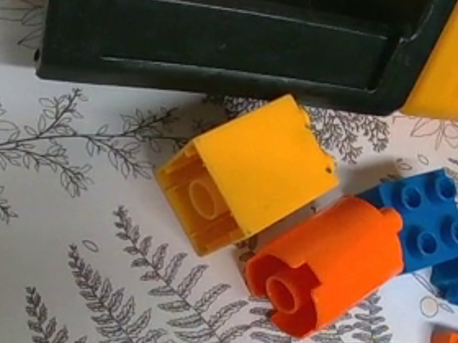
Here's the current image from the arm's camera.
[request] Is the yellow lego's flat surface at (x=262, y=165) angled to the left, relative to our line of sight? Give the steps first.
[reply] Normal (right, down, forward): (0.45, -0.30, -0.84)
Result: No
